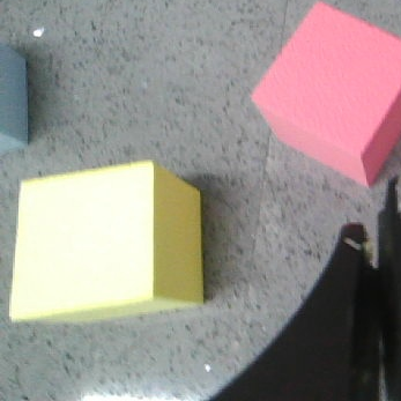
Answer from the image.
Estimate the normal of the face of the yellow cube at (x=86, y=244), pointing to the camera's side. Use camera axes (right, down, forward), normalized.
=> [-0.32, -0.23, -0.92]
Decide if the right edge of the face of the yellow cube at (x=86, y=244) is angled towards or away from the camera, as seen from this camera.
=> towards
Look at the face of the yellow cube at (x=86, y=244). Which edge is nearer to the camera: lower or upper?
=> lower
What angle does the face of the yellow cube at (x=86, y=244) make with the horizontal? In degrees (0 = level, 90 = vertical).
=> 0 degrees
